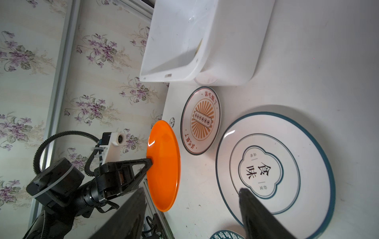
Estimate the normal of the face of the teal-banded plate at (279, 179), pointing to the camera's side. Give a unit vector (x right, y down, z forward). (-0.82, -0.16, -0.55)
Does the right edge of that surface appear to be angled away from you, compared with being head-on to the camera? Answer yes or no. No.
